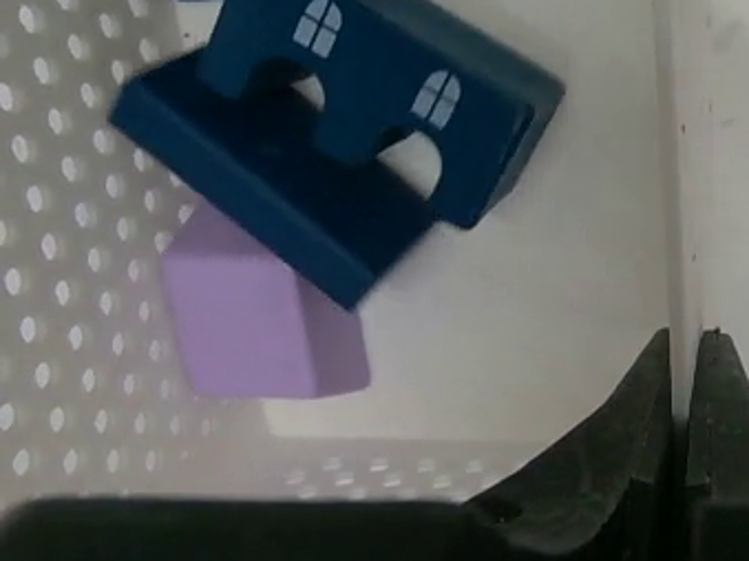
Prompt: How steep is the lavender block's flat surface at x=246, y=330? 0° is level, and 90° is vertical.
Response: 27 degrees

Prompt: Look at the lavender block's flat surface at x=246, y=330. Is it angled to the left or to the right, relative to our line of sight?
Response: Left

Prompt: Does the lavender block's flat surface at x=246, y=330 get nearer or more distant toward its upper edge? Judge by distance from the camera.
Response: Nearer

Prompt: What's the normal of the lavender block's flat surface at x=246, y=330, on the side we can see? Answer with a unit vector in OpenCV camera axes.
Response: [-0.33, 0.42, -0.84]

